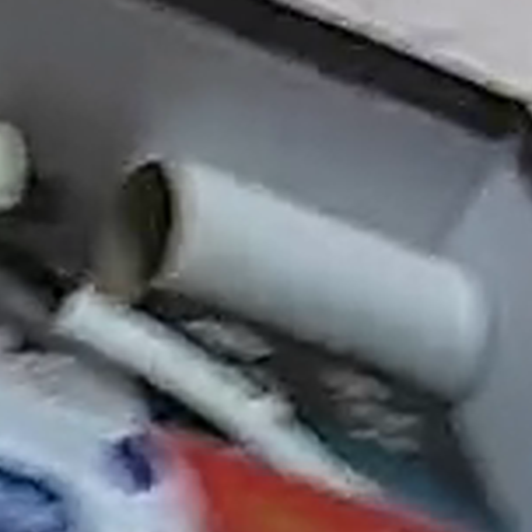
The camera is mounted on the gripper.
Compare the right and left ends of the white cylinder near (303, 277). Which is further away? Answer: The right end
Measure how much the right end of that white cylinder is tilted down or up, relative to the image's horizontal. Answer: Down by 21°
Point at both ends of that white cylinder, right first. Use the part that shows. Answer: (491, 351) and (113, 207)
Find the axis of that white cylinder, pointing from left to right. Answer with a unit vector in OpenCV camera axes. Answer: (0.79, 0.28, 0.54)
